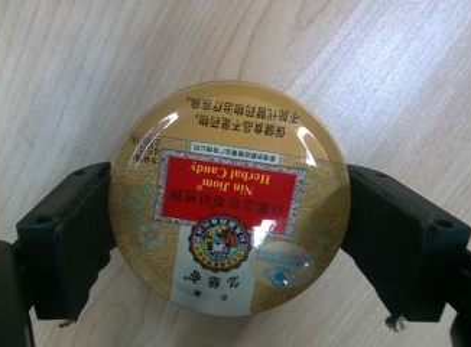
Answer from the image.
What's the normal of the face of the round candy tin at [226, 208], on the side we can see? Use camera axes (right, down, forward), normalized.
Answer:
(0.06, 0.16, -0.98)
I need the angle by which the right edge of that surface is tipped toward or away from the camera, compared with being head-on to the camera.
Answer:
2° away
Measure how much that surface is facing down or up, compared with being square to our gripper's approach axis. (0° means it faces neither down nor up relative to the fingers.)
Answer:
8° up
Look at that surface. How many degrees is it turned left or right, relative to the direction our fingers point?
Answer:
4° left
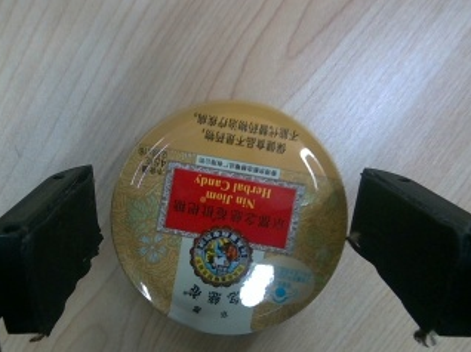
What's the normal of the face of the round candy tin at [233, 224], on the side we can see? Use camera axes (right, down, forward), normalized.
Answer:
(0.10, 0.05, -0.99)
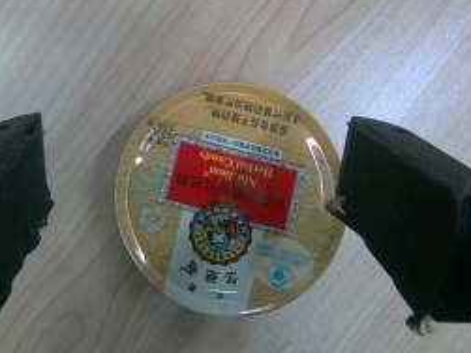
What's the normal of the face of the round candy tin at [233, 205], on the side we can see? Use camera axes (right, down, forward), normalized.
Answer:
(0.16, -0.01, -0.99)
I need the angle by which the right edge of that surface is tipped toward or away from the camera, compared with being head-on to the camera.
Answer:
9° away
